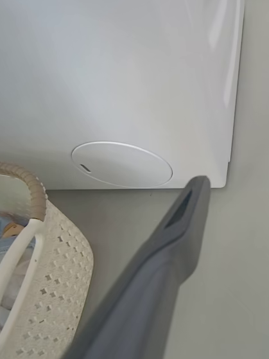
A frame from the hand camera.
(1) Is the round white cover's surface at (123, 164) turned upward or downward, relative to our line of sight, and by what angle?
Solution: 63° down
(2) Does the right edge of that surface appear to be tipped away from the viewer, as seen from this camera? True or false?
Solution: false
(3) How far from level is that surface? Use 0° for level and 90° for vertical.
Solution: 89°
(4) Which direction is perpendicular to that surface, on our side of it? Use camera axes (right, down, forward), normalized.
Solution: (-0.19, 0.89, -0.41)
